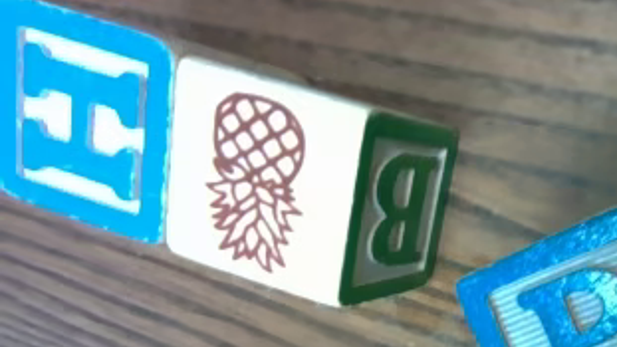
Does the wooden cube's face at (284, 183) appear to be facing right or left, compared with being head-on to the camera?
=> Left
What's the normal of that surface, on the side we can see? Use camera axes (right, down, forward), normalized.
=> [-0.58, -0.01, -0.81]
